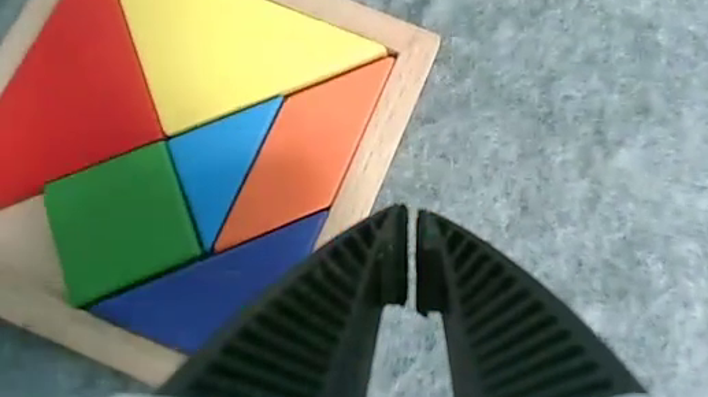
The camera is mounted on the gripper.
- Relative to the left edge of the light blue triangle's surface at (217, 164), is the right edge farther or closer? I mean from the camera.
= Closer
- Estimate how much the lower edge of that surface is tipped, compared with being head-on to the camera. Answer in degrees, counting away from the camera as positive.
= -11
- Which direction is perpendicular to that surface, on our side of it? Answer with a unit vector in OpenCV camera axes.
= [-0.08, -0.12, -0.99]
